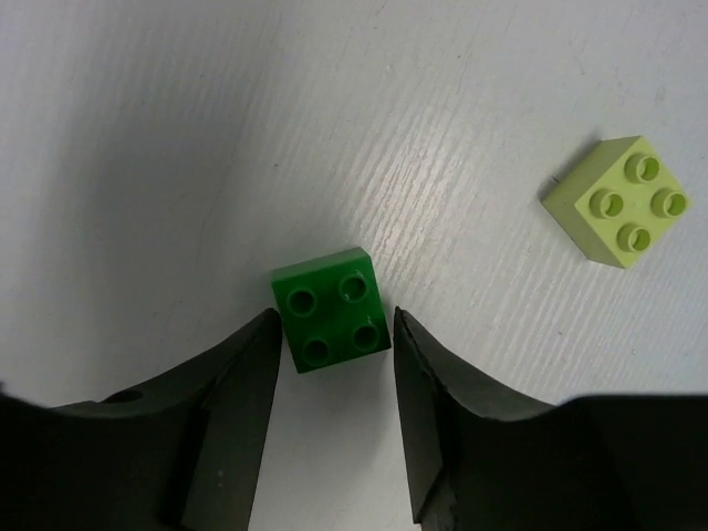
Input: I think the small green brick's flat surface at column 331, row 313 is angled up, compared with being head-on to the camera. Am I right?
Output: No
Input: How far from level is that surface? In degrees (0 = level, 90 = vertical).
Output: 4 degrees
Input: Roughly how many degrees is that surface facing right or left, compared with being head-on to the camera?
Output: 3 degrees right
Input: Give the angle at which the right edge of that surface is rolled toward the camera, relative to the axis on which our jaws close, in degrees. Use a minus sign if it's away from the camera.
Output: -6
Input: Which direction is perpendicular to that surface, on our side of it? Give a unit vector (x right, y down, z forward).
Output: x=0.10, y=0.12, z=-0.99
